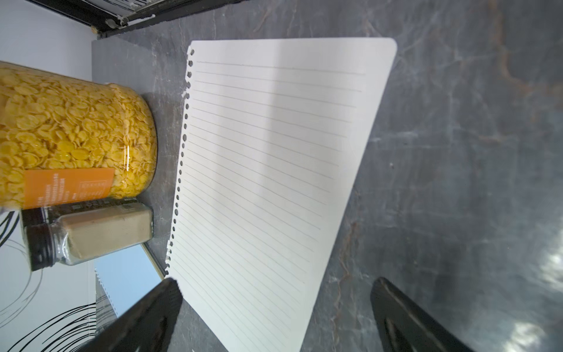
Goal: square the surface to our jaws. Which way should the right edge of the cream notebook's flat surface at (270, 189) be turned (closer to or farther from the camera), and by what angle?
turn it 35° farther from the camera

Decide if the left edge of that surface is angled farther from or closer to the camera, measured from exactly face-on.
farther from the camera

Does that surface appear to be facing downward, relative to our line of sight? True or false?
true

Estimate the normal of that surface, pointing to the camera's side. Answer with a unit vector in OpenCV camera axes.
(-0.55, 0.08, -0.83)

